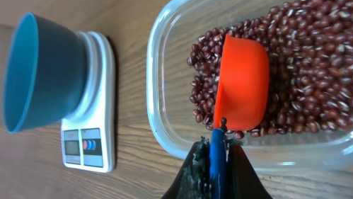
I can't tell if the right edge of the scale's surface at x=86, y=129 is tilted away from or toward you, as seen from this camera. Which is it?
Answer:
Toward.
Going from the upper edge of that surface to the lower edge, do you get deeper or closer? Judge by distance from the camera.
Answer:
Deeper.
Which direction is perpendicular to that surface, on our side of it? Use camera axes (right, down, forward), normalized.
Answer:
[-0.74, 0.08, -0.67]
